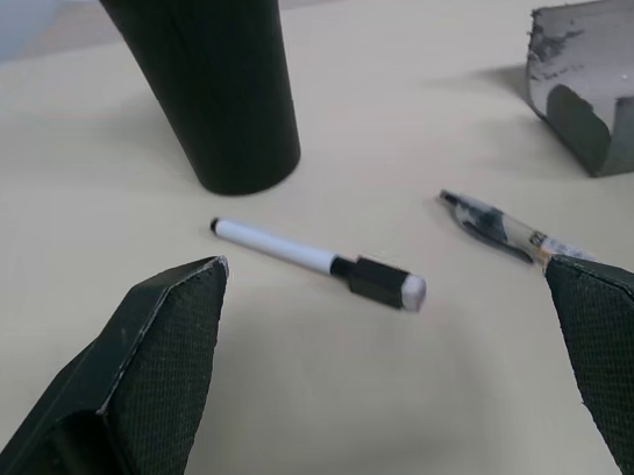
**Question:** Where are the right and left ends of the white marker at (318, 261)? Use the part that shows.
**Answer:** (424, 298) and (210, 224)

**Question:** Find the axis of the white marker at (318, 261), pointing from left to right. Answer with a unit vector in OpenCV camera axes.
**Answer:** (0.80, 0.25, -0.54)

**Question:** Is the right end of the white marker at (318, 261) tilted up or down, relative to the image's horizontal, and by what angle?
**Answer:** 19 degrees down

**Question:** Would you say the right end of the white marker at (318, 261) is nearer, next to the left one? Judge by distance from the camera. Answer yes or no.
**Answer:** yes

